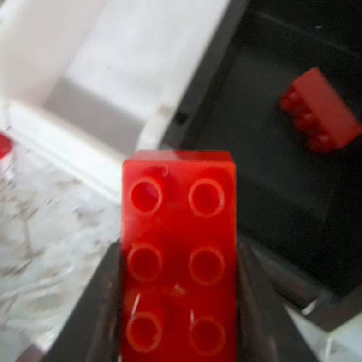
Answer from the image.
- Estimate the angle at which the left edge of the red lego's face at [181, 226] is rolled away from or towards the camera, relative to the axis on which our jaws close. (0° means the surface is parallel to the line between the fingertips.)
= away from the camera by 4 deg
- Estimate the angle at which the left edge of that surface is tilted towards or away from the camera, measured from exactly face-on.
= away from the camera by 3 deg
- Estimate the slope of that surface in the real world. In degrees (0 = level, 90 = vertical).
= 11 deg
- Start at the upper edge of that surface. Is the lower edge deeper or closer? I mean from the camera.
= deeper
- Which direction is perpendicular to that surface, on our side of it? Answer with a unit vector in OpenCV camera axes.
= (-0.06, 0.18, -0.98)
